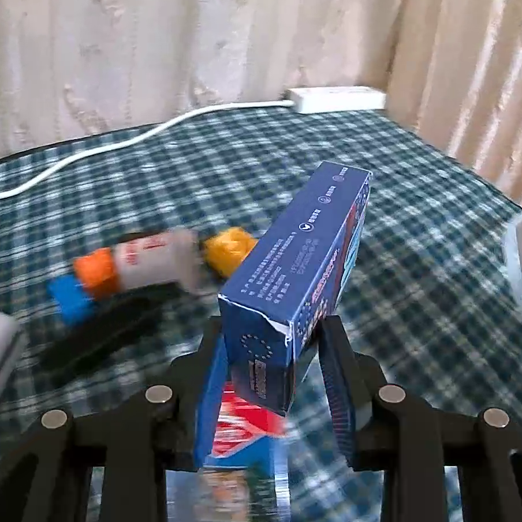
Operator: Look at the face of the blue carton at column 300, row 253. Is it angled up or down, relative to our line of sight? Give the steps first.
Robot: Normal (right, down, forward): x=-0.01, y=-0.74, z=-0.67
Result: up
